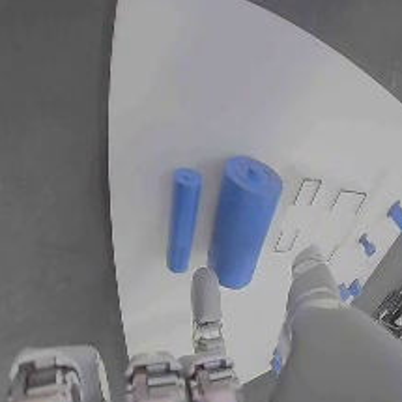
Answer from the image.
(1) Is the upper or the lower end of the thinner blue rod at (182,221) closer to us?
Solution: upper
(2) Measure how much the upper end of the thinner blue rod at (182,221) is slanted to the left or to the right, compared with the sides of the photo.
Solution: right by 7°
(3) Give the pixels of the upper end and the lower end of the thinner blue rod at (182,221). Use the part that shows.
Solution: (189,169) and (177,272)
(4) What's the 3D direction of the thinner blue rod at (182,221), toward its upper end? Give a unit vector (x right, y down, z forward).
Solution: [0.17, -0.83, -0.53]
